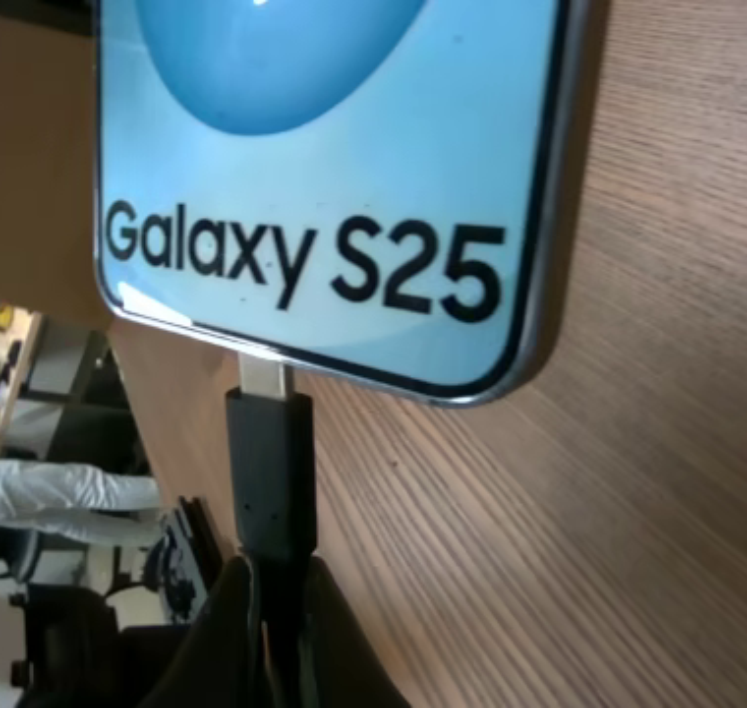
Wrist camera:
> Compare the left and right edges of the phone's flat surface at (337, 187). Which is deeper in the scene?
left
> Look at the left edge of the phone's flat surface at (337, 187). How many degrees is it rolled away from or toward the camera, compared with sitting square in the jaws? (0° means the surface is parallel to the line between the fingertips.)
away by 39 degrees
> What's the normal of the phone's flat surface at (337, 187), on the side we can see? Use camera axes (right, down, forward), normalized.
x=-0.52, y=0.13, z=-0.84
